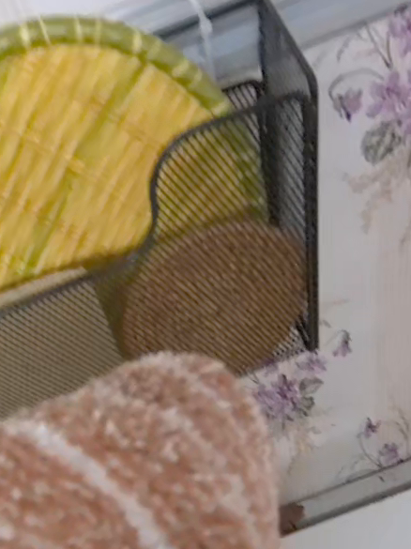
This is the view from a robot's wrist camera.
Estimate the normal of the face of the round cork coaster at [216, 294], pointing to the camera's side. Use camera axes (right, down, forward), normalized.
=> (0.29, 0.58, -0.77)
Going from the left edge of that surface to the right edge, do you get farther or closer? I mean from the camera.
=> Farther.
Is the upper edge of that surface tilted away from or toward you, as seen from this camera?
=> Toward.
